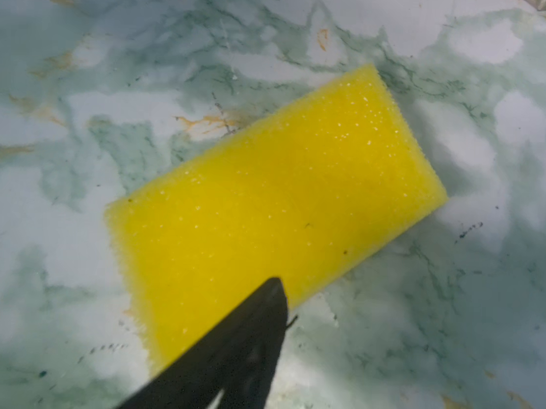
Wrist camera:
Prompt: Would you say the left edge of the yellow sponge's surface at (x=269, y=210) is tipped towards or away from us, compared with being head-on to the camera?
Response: away from us

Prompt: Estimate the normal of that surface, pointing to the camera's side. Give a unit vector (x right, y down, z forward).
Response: [-0.37, -0.07, -0.93]

